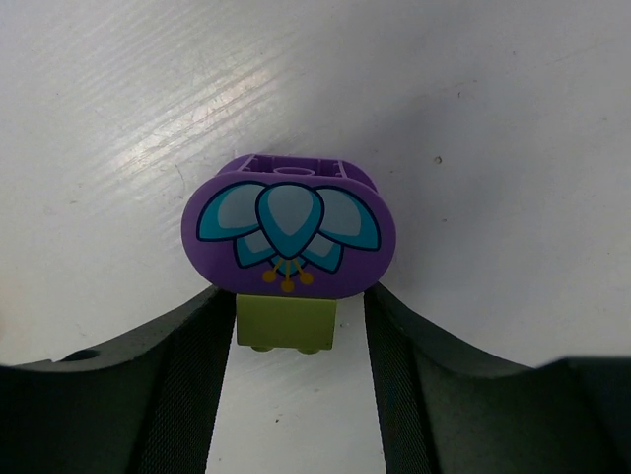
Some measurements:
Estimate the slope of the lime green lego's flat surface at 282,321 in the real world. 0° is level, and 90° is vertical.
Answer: 3°
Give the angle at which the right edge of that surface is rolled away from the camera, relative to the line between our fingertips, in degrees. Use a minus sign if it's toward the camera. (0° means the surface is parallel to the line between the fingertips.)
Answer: 1
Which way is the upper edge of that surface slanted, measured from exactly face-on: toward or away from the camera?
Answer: toward
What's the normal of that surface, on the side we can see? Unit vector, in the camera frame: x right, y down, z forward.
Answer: [0.00, 0.40, -0.92]
